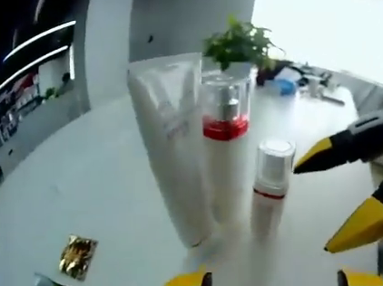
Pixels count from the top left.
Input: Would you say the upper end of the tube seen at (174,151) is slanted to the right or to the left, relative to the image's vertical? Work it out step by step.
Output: Ends: upper (167,55); lower (197,245)
Result: left
